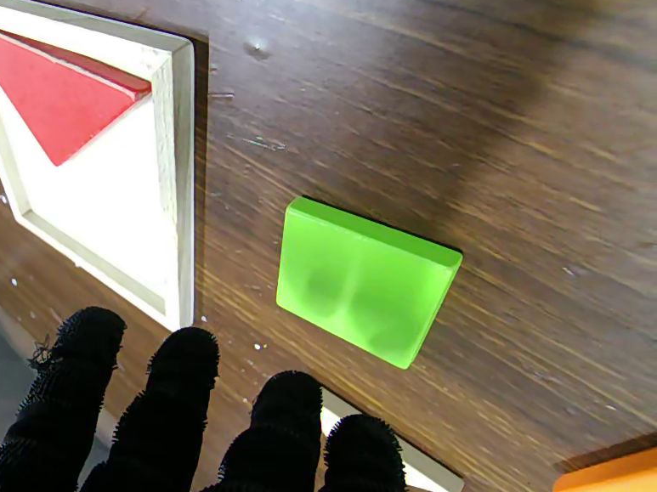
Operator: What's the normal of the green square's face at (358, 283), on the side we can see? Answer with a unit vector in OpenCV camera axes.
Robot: x=-0.46, y=0.56, z=-0.69
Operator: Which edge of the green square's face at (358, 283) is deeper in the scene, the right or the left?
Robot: left
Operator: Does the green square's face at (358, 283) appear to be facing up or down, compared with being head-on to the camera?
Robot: down
